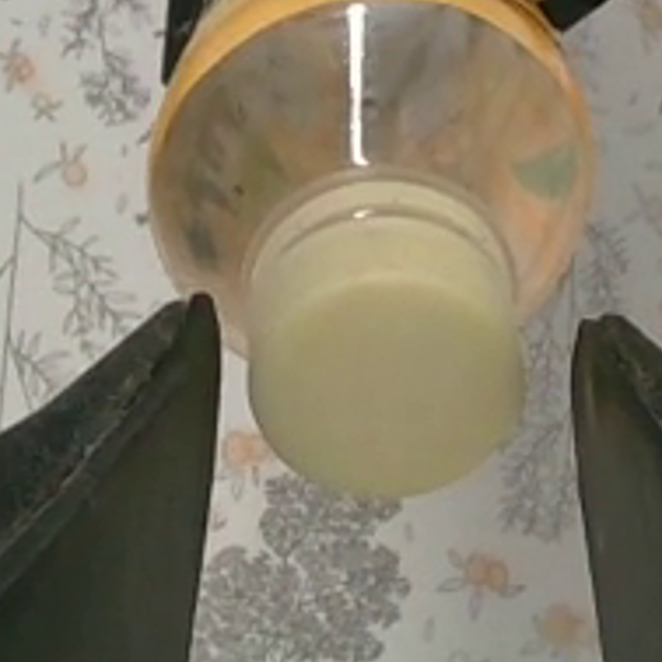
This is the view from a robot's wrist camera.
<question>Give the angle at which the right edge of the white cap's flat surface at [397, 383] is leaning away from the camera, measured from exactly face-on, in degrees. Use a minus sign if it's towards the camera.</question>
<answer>0</answer>
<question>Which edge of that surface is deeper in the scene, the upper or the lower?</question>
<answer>the lower edge</answer>
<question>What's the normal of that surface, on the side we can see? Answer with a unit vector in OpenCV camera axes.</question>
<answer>x=-0.03, y=0.60, z=-0.80</answer>
